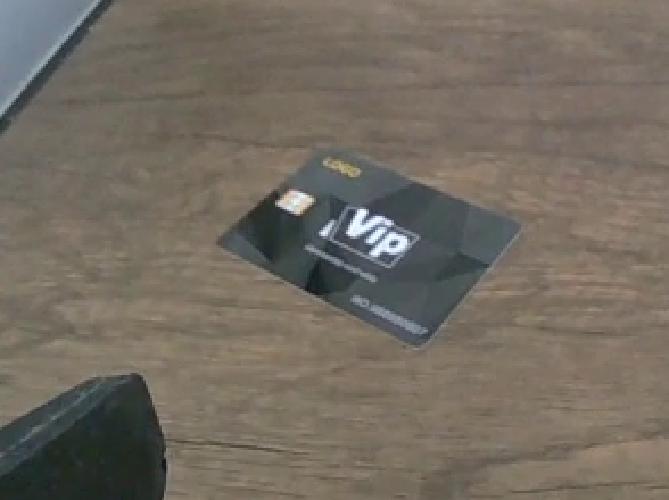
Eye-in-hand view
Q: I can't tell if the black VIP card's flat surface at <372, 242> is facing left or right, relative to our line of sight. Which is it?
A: left
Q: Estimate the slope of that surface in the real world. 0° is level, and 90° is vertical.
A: 0 degrees
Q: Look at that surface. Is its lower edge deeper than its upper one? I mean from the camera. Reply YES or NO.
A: NO
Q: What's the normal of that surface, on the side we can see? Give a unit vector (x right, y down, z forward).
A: [-0.23, -0.67, -0.70]
